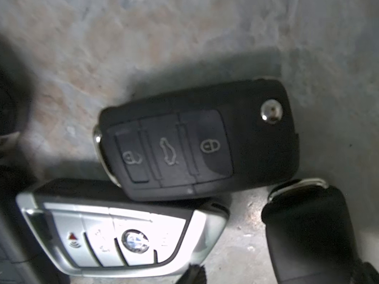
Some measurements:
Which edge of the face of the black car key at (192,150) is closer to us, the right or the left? the right edge
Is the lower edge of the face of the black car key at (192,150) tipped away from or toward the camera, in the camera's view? away from the camera
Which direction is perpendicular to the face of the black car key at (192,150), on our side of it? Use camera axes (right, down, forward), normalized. [-0.40, 0.21, -0.89]
